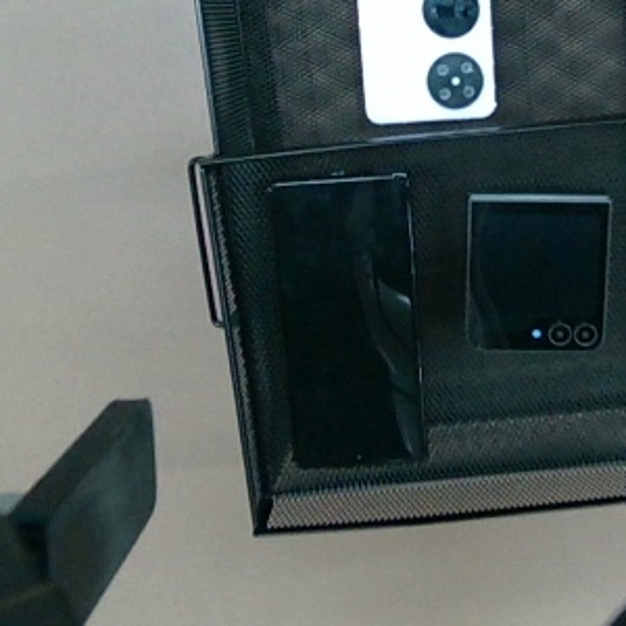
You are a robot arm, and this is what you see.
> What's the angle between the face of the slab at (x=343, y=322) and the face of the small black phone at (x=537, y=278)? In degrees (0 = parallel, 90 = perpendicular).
2 degrees
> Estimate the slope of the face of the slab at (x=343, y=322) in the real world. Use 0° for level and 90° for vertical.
1 degree
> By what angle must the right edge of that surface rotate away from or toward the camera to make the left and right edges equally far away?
Turn it 8 degrees away from the camera
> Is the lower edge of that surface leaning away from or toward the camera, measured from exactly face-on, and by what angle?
20 degrees away
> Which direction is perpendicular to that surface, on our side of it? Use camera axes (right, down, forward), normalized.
x=-0.16, y=0.34, z=-0.93
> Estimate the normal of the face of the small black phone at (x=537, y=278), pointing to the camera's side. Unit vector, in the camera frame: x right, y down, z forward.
x=-0.15, y=0.37, z=-0.92
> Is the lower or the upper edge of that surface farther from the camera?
Lower
